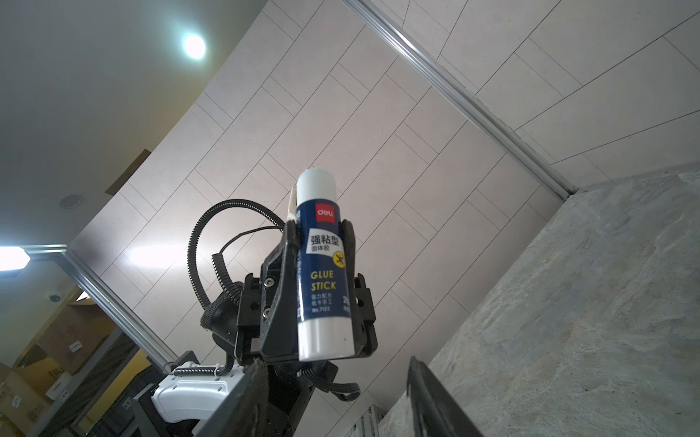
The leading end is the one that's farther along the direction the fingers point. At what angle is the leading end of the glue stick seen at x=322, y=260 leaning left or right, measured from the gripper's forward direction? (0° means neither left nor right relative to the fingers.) left by 5°
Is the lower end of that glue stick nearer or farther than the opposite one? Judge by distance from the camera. nearer
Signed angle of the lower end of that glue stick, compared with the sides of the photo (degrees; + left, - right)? -3
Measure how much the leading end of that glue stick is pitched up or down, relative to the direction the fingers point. up by 36°
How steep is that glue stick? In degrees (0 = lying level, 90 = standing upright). 42°
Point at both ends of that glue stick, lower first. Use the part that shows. x=327, y=359 and x=317, y=168
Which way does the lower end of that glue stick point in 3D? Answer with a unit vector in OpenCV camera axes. [0.11, 0.86, -0.51]
